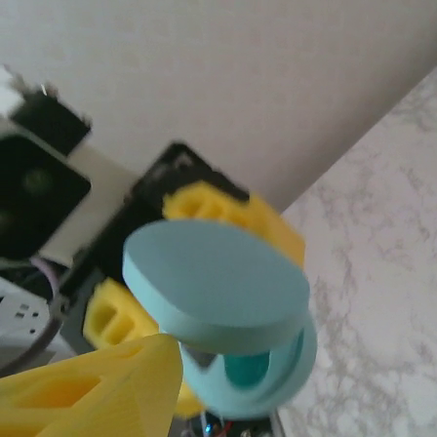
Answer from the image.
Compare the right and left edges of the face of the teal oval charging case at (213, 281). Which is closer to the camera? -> The left edge
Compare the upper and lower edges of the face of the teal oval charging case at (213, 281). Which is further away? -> The upper edge
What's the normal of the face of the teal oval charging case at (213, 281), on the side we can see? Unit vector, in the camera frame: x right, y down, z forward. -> x=0.15, y=-0.83, z=-0.54
